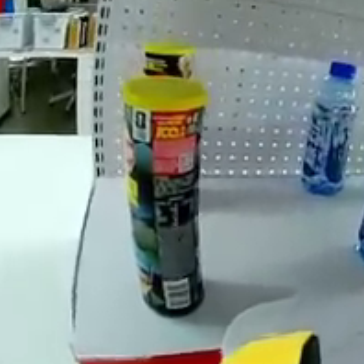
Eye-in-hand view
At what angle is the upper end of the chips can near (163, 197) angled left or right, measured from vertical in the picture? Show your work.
Ends: upper (166, 77); lower (175, 315)
Result: 2 degrees left.
